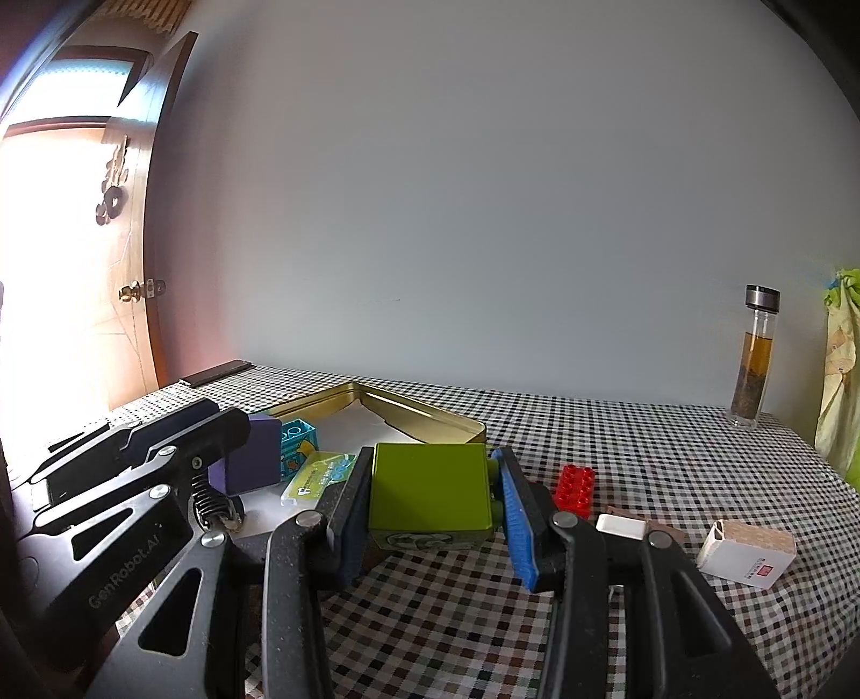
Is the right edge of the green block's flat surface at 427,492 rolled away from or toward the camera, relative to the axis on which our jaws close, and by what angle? Toward the camera by 2 degrees
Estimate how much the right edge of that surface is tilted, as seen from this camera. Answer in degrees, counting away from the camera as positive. -4
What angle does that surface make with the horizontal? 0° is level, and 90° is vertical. 33 degrees
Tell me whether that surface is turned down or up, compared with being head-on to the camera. Up
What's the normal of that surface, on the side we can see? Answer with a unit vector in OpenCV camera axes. (-0.05, -0.68, -0.73)
